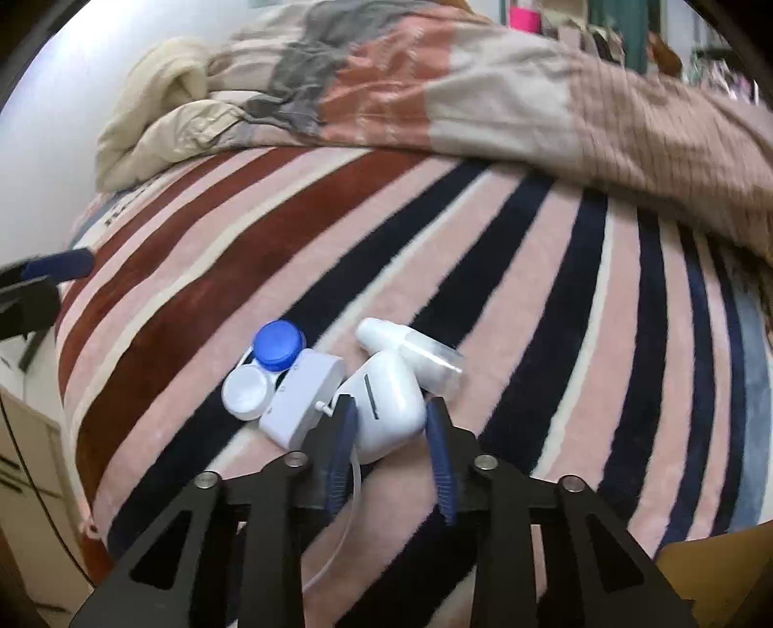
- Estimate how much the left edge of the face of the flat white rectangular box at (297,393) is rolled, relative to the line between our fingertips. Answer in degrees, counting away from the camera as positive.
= 17
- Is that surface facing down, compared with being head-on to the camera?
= No.
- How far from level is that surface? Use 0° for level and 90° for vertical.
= 14 degrees.
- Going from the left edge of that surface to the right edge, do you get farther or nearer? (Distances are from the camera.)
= Nearer.
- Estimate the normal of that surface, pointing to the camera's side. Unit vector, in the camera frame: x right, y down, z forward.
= [-0.29, -0.50, -0.81]
